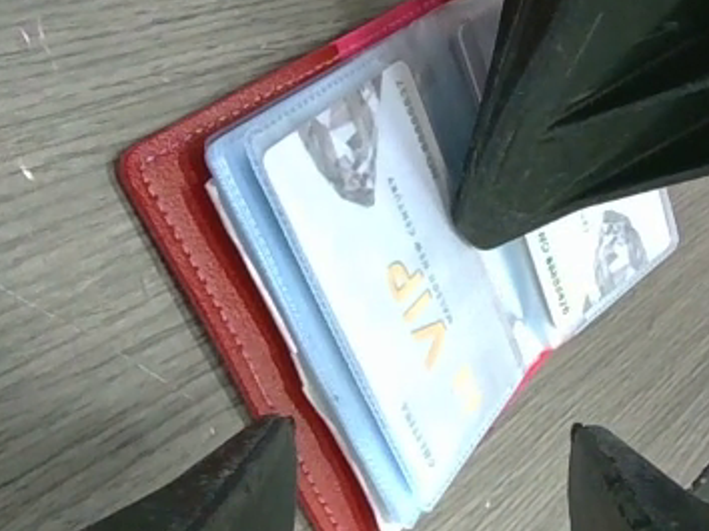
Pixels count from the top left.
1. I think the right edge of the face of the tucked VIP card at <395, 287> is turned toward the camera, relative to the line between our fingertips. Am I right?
Nope.
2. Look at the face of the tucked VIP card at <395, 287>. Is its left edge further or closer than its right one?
Closer.
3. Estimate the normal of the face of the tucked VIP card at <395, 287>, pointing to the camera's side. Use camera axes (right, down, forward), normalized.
x=0.65, y=-0.05, z=-0.75
